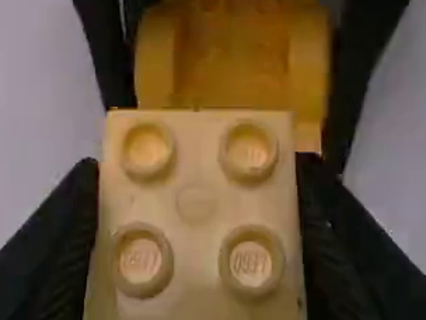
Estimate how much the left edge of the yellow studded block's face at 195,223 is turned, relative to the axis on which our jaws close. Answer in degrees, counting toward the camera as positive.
-1

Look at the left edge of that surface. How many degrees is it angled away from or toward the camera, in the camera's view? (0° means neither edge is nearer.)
2 degrees away from the camera.

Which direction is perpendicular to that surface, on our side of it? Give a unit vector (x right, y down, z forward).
x=0.00, y=-0.20, z=-0.98

